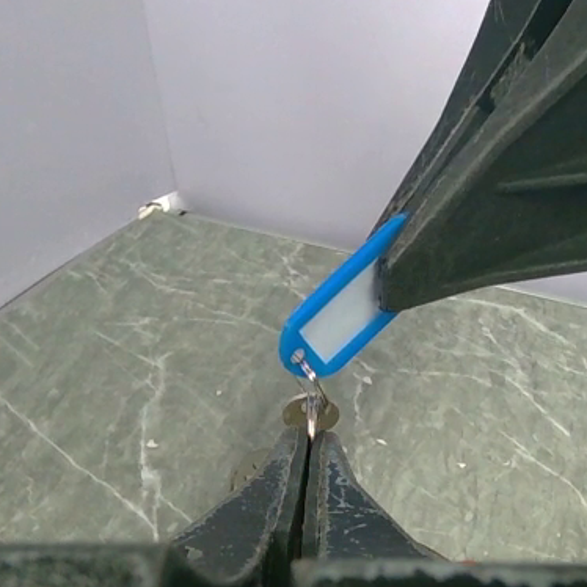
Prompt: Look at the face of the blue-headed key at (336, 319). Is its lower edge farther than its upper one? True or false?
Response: true

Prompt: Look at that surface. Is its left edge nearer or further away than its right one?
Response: nearer

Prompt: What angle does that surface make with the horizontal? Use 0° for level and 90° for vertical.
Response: 77°

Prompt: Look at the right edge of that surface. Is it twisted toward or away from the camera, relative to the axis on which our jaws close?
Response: away

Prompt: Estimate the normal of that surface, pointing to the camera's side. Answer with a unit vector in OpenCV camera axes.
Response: (0.38, 0.29, -0.88)

